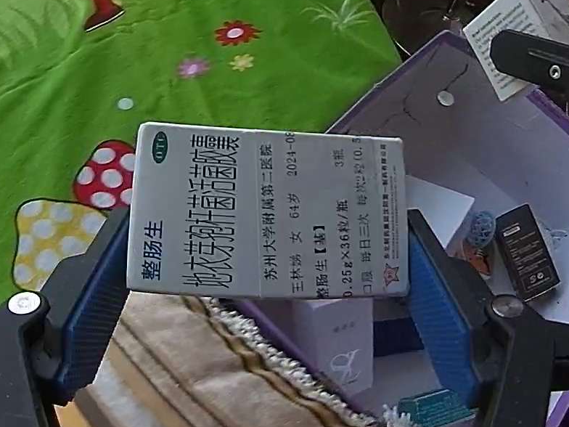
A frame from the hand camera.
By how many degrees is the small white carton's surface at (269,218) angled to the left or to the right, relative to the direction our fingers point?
9 degrees right
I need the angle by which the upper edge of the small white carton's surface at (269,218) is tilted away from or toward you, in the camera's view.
6 degrees away
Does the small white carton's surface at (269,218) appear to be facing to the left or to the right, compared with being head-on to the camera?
right
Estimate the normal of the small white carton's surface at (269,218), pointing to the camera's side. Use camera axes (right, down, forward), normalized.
x=0.19, y=-0.11, z=-0.98
